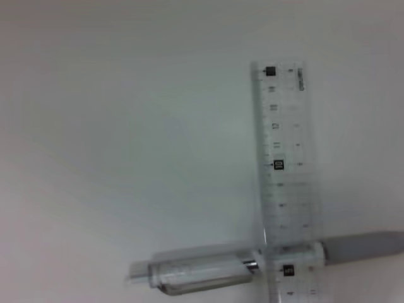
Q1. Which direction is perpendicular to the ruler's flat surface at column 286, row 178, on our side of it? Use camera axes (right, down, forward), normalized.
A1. x=0.08, y=-0.14, z=-0.99

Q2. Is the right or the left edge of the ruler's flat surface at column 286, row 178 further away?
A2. right

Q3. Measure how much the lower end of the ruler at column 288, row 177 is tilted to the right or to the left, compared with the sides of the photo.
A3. 4° right

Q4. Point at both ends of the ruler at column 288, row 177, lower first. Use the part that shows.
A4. column 298, row 302 and column 280, row 58

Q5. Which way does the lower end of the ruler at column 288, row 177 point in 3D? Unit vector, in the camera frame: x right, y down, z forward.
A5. x=0.04, y=0.99, z=-0.14

